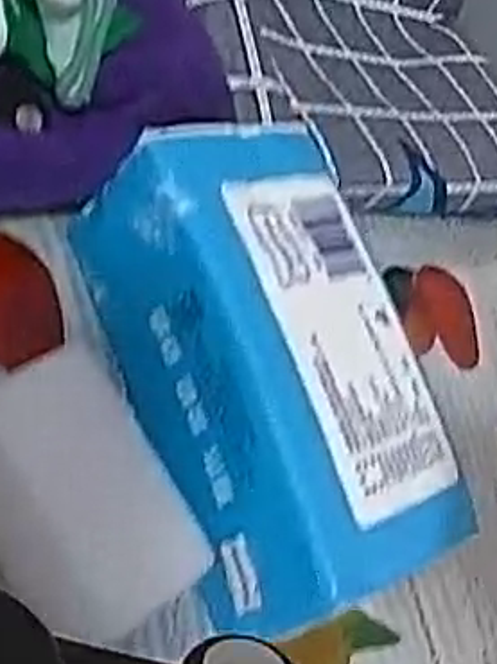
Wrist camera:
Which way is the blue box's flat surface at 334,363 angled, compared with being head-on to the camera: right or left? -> right
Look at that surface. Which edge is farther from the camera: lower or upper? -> upper
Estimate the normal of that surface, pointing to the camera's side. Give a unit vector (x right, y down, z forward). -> x=0.64, y=-0.44, z=-0.63
